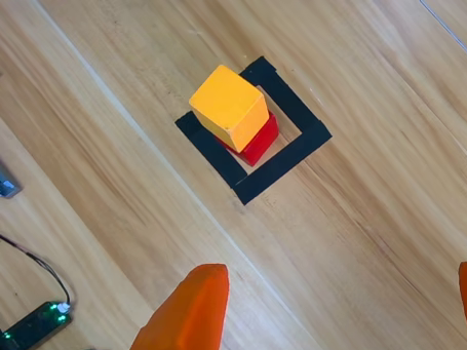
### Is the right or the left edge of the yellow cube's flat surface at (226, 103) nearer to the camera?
right

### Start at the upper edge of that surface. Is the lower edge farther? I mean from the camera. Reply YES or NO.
NO

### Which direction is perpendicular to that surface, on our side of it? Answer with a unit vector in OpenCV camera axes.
x=-0.21, y=-0.29, z=-0.93

